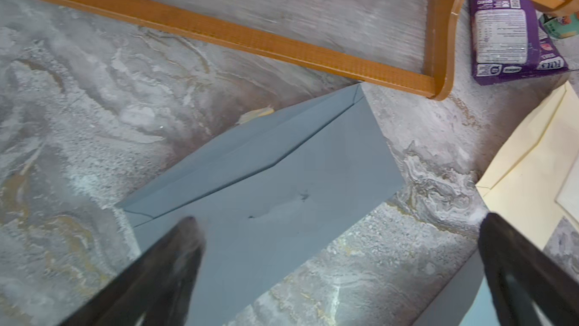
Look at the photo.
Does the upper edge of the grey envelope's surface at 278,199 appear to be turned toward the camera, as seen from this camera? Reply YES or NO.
YES
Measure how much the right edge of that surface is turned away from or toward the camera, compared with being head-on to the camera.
away from the camera by 7 deg
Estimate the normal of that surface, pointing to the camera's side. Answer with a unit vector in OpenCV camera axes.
x=0.16, y=0.07, z=-0.98
